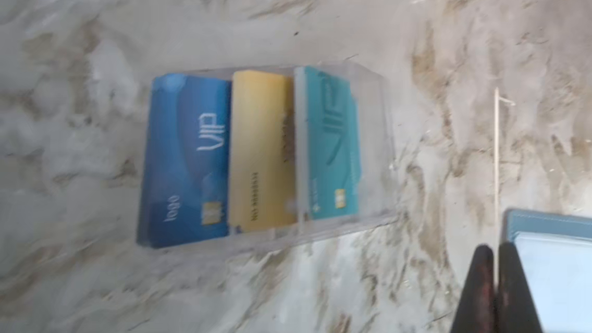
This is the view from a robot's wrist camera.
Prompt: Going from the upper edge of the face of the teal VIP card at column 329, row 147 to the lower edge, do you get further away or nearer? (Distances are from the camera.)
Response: nearer

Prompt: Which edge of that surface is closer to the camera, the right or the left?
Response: the left edge

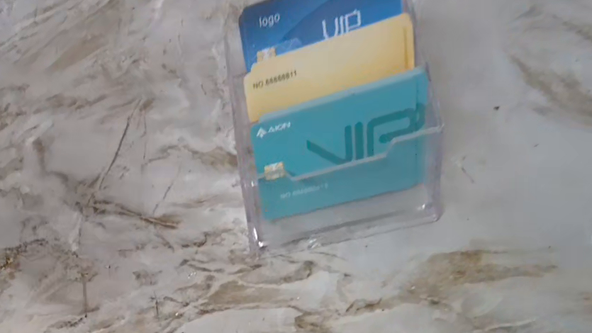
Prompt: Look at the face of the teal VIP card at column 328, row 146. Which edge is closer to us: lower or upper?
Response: the upper edge

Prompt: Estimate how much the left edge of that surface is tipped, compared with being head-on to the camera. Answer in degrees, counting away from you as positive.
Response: -8

